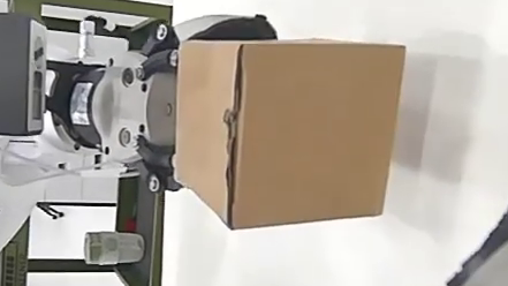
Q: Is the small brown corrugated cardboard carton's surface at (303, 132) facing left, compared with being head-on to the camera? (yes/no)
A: no
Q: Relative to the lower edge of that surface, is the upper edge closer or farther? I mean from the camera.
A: closer
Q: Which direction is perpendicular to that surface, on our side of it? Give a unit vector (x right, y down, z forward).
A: (0.31, 0.18, -0.93)
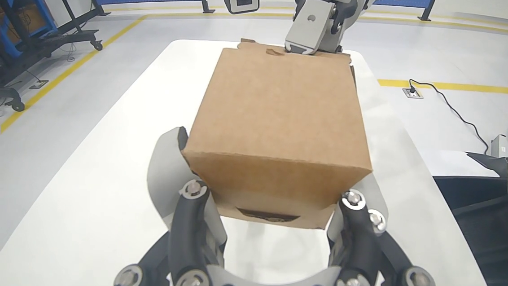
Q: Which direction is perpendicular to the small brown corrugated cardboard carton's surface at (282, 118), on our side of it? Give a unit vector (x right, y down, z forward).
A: (-0.03, -0.52, -0.85)
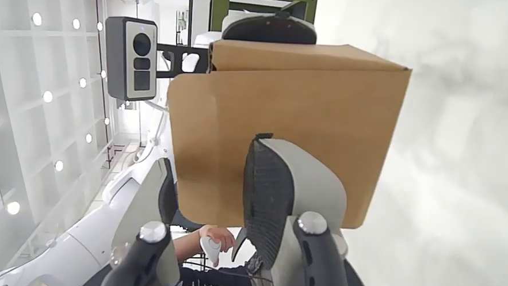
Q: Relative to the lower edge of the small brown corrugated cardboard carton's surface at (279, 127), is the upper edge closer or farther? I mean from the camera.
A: closer
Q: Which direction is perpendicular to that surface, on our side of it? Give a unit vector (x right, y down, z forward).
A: (0.08, 0.35, -0.93)
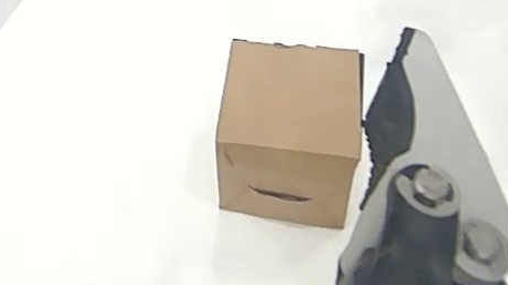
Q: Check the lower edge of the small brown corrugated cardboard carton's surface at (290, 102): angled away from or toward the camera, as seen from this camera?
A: toward the camera
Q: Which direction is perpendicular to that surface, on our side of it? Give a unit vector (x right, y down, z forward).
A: (-0.03, -0.50, -0.87)
